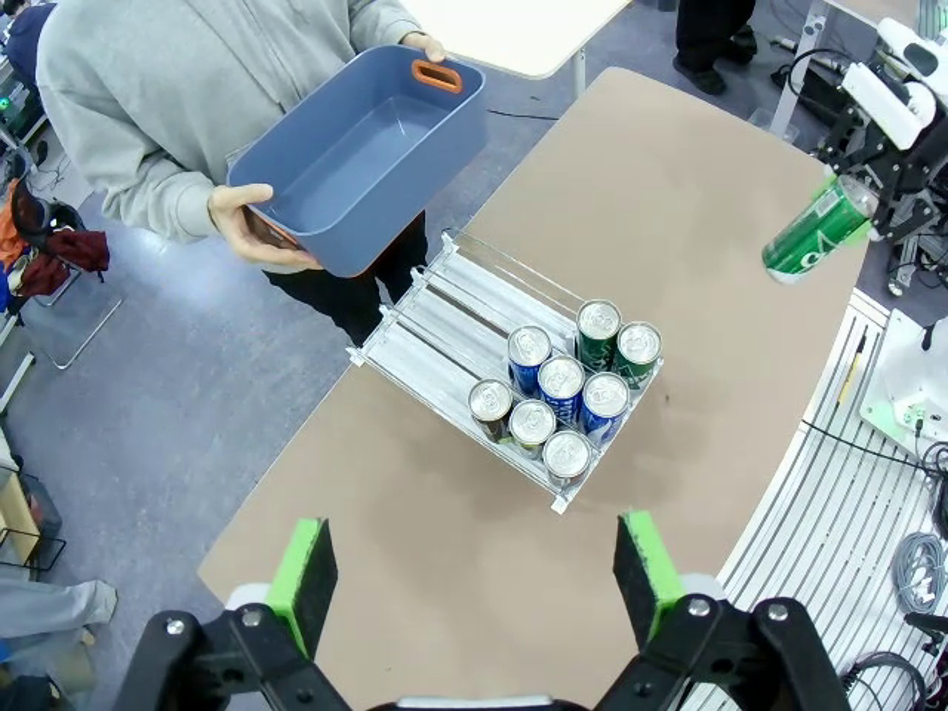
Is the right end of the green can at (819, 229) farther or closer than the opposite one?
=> Closer.
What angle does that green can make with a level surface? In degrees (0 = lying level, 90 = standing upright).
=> 65°.
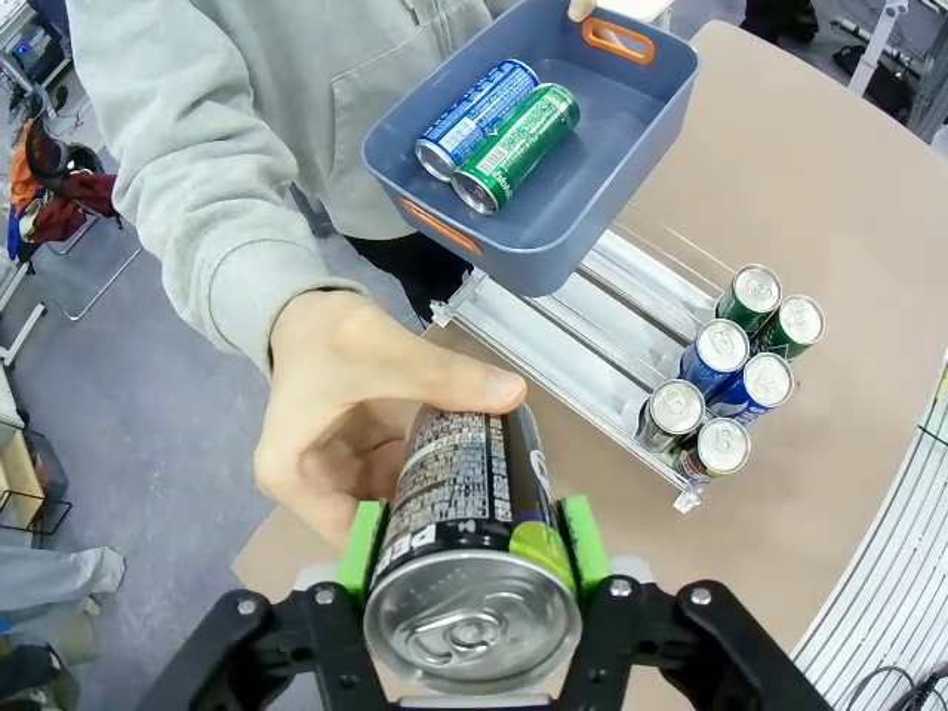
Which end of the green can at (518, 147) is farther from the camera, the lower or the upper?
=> Upper.
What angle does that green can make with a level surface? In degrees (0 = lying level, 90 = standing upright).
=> 1°.
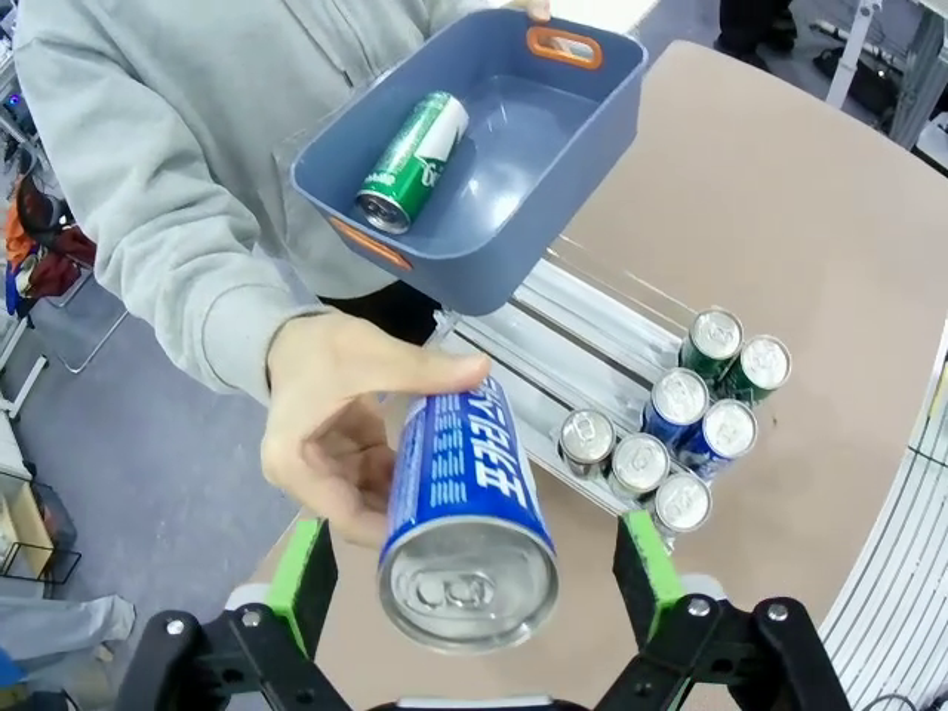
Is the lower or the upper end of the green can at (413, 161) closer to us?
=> Lower.
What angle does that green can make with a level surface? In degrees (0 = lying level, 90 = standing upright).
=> 1°.
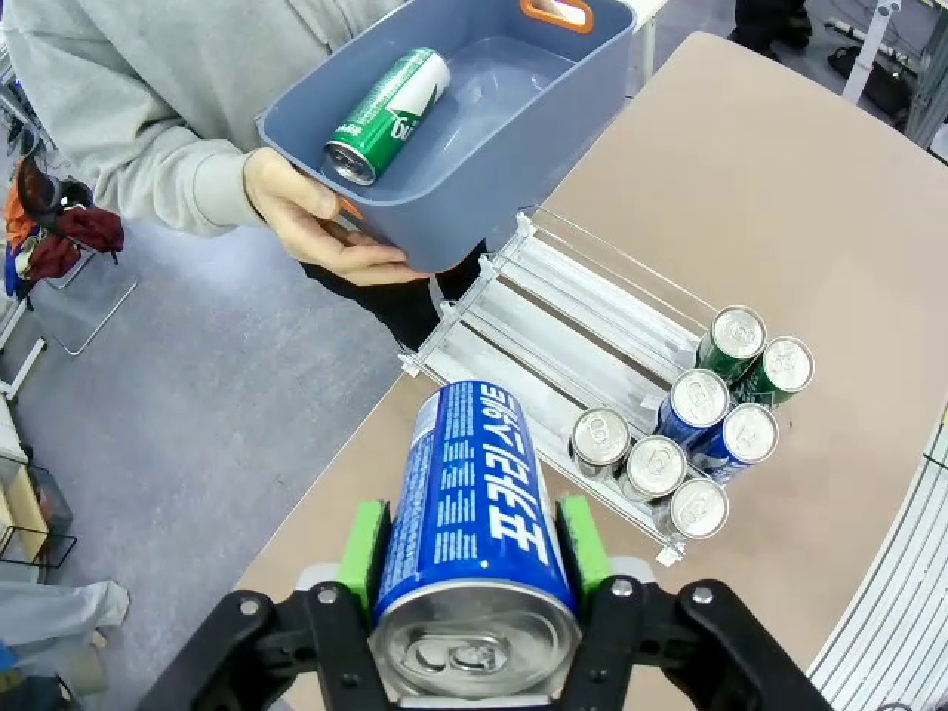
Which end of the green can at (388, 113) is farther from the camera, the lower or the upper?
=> Upper.
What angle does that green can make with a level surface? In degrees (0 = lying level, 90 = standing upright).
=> 1°.
